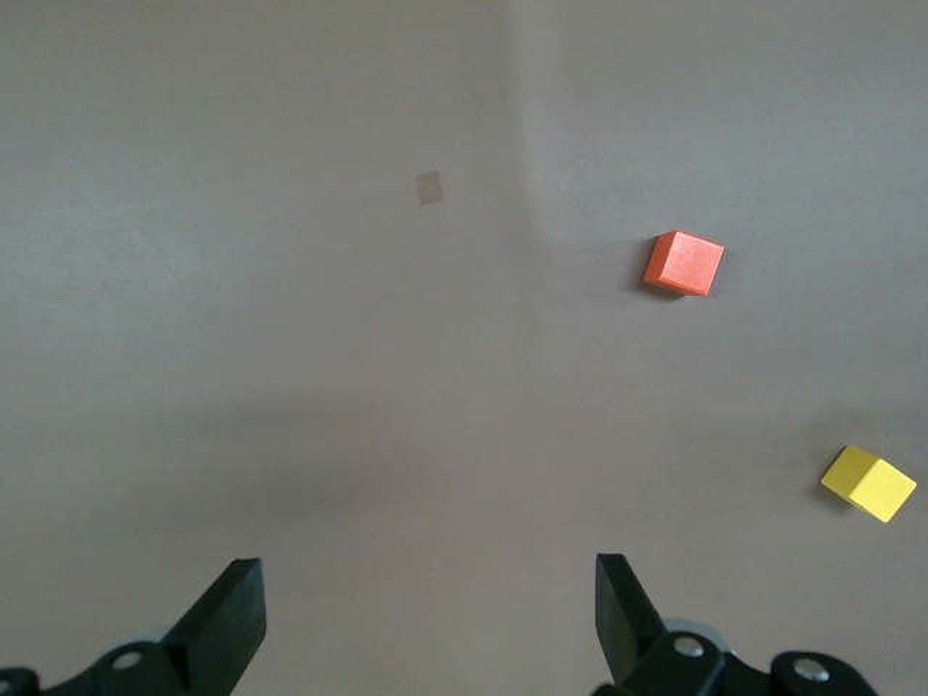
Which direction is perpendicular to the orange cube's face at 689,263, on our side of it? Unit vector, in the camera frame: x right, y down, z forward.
x=0.01, y=0.10, z=-0.99
